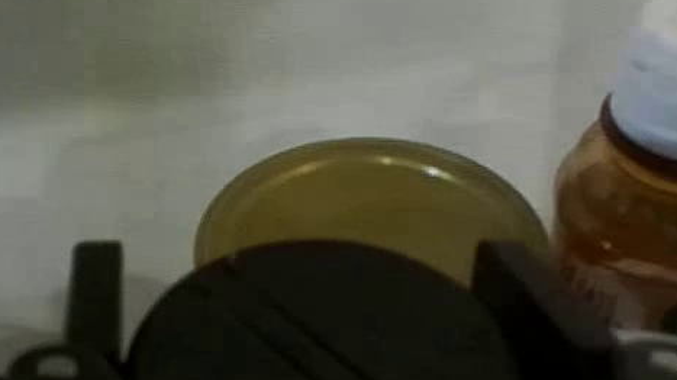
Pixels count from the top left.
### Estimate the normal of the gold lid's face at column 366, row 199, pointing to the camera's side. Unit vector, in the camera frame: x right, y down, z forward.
x=-0.01, y=-0.73, z=-0.69

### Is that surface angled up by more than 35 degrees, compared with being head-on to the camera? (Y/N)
Y

